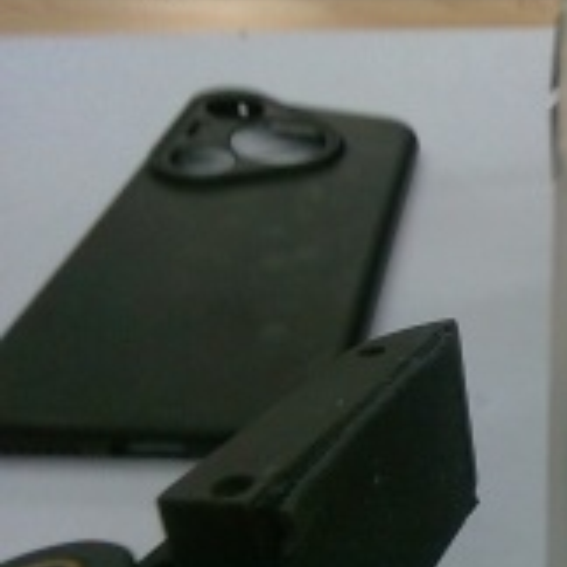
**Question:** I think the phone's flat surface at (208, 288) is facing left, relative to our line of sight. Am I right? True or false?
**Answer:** True

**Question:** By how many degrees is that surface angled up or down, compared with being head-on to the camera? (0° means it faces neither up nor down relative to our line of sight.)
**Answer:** 52° up

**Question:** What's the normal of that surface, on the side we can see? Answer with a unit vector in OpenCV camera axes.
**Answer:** (-0.11, -0.78, -0.62)

